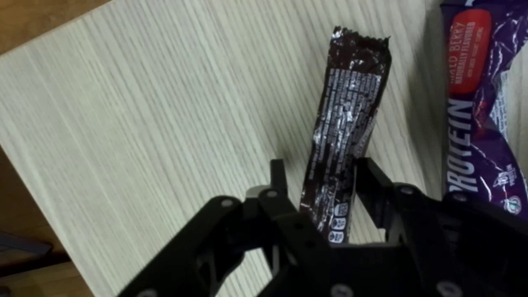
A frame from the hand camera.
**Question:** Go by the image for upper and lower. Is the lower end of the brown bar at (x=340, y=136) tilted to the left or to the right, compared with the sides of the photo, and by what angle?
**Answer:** To the left by 14 degrees

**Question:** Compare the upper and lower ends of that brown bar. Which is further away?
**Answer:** The lower end

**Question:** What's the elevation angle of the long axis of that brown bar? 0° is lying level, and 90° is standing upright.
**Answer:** 1 degree

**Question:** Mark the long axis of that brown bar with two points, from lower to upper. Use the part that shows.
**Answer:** (x=315, y=238) and (x=366, y=28)

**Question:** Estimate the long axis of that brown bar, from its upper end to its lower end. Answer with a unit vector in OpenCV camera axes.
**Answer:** [-0.16, 0.95, 0.29]

